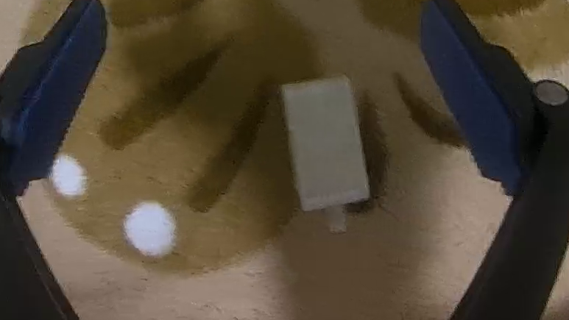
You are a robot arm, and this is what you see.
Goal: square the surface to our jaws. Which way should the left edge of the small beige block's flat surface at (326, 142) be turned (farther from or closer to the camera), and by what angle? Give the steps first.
Normal (right, down, forward): [0.03, 0.11, -0.99]
Line between the fingertips: [1.00, -0.01, 0.05]
Result: turn it closer to the camera by 1 degree
